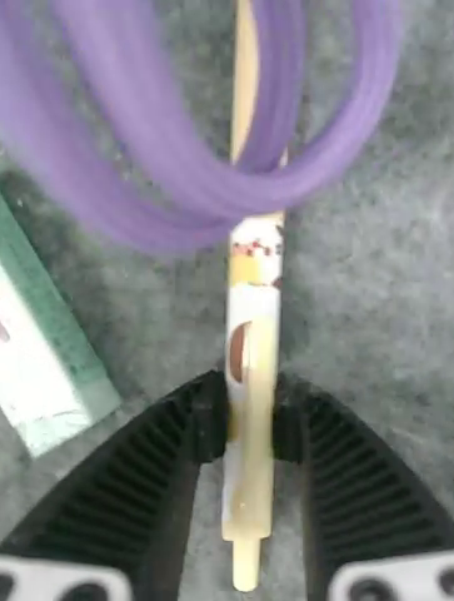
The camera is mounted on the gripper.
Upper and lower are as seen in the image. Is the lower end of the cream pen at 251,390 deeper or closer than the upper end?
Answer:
Deeper.
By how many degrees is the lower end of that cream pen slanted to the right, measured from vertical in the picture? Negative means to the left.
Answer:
-2
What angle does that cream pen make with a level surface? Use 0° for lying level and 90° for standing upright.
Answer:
2°.
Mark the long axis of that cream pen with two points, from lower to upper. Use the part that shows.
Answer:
244,590 and 256,211
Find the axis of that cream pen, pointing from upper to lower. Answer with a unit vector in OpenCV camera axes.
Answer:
(-0.03, 1.00, 0.08)
